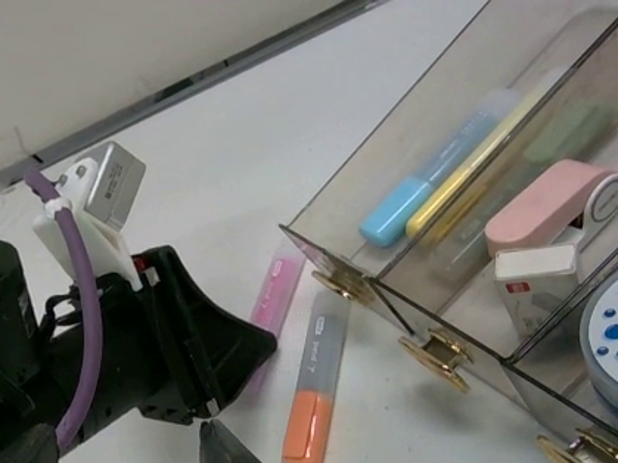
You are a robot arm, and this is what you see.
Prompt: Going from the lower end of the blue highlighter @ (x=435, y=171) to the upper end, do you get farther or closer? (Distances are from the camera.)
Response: farther

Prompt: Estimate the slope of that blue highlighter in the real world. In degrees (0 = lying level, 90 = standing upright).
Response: 8 deg

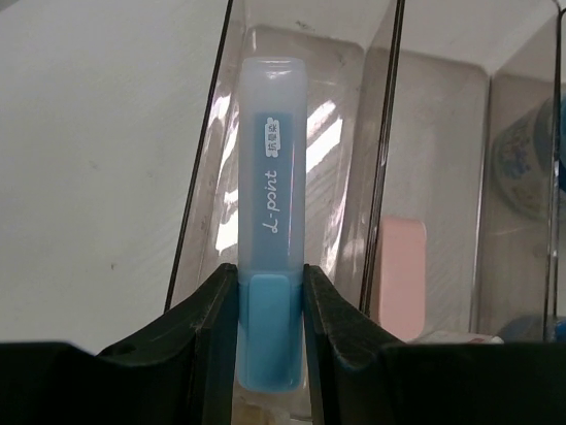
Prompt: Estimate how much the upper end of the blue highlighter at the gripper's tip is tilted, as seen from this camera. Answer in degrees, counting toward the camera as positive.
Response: 0

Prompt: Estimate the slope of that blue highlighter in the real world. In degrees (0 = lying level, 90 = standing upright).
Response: 10 deg

